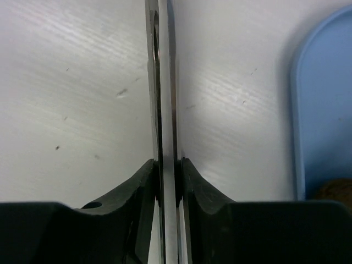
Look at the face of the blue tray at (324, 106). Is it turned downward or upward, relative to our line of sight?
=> Downward
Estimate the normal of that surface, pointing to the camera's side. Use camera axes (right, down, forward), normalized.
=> [-0.01, 0.30, -0.95]
